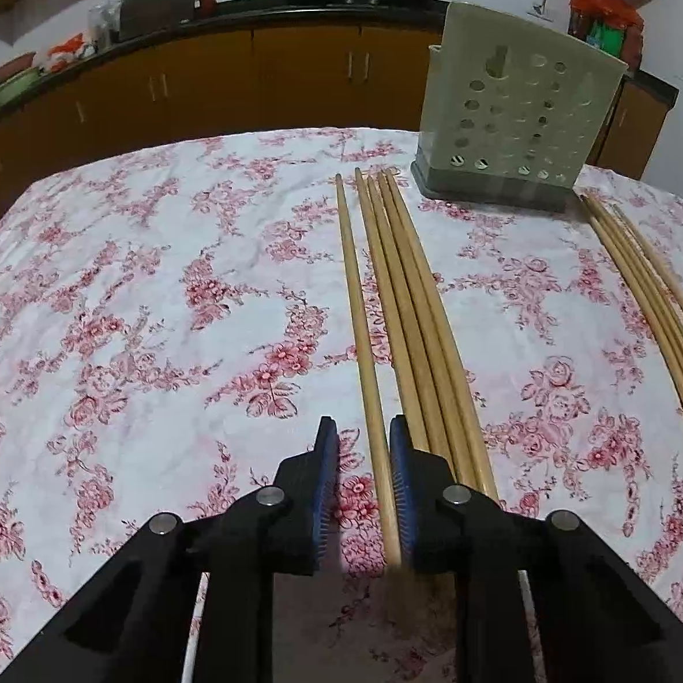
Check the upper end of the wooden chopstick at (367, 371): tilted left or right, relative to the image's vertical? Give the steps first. Ends: upper (337, 174); lower (396, 567)
Result: Left
